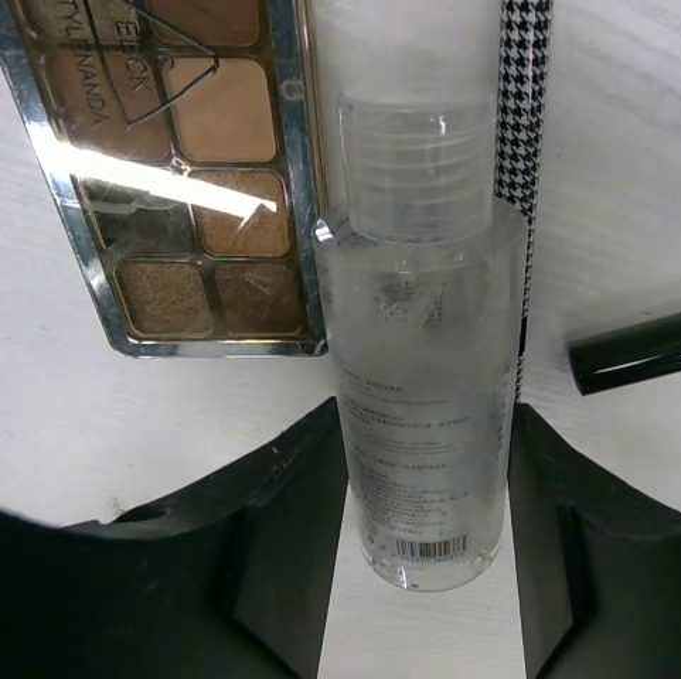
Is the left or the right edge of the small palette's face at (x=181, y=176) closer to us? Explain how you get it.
Normal (right, down, forward): (-0.07, 0.57, -0.82)
Result: Right.

